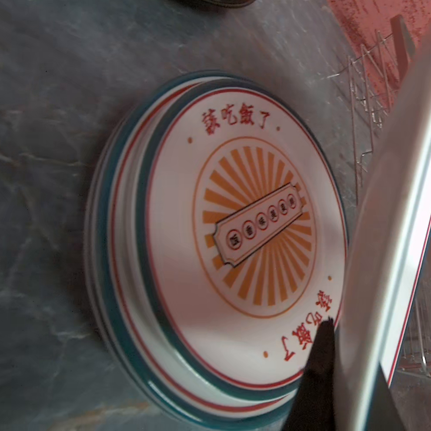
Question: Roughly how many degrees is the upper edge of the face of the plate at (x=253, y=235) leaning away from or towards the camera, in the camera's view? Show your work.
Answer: Normal (right, down, forward): [0.61, -0.19, -0.76]
Result: 13° away from the camera

